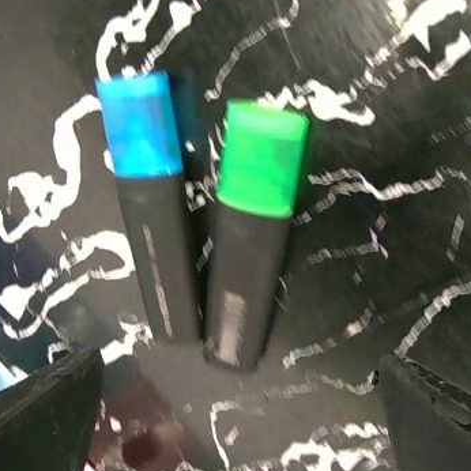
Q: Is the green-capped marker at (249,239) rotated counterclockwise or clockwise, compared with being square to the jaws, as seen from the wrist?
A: CW
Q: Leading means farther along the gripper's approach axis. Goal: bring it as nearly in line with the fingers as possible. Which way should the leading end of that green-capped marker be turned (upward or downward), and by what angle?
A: Turn it 73° down
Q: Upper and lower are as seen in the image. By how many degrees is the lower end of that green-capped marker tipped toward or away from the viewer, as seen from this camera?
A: 28° away
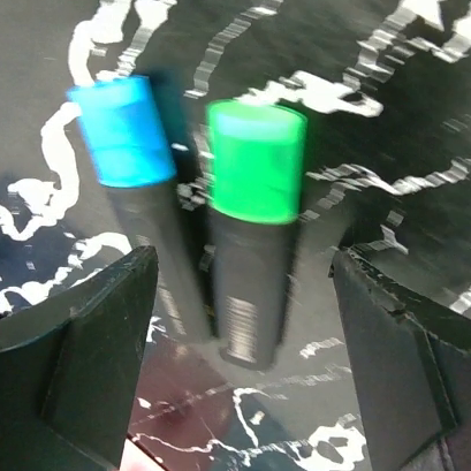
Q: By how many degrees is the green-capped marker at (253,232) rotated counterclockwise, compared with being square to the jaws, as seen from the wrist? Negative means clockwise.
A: -1
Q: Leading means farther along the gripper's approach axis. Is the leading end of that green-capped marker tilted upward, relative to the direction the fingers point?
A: Yes
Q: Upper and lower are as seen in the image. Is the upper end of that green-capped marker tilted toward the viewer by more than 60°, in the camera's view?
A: No
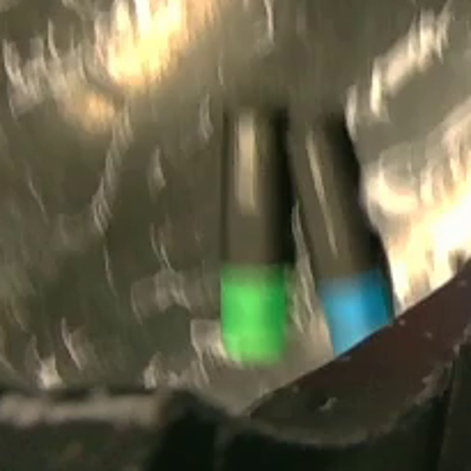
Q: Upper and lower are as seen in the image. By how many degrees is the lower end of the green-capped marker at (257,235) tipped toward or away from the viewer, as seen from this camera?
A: 15° away
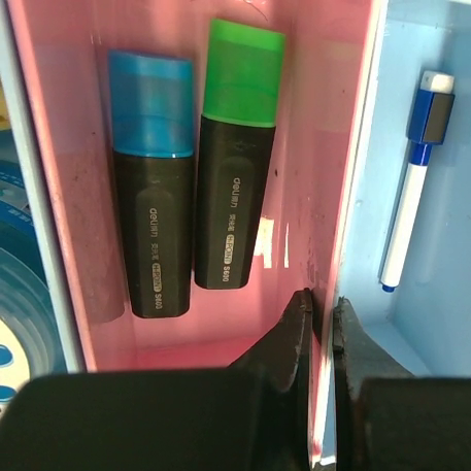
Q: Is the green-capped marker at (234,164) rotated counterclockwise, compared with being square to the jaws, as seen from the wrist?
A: No
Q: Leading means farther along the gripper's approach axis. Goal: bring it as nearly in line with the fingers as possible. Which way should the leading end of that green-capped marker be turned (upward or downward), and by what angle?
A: Turn it 66° down
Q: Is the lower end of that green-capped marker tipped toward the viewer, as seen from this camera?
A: No
